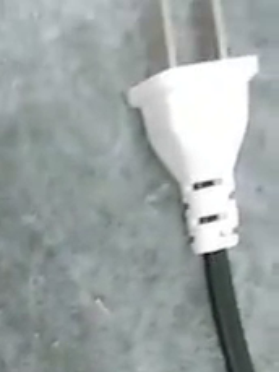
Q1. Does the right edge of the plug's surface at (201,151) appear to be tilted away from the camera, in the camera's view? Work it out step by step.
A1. Normal (right, down, forward): x=0.12, y=0.04, z=-0.99
Result: Yep

